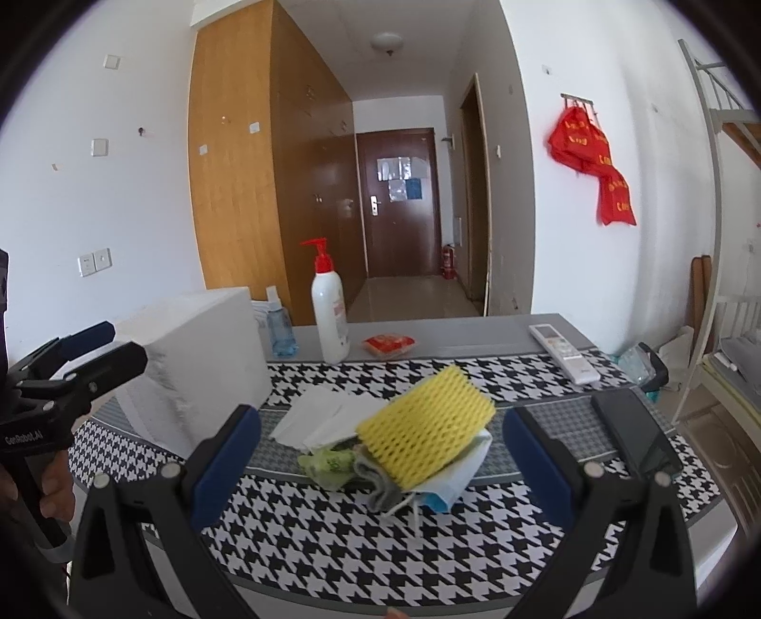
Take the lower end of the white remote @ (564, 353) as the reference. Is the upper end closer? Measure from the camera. No
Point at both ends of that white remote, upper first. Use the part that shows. (533, 321) and (593, 386)
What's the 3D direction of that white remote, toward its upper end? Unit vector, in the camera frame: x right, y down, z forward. [0.07, -0.34, 0.94]
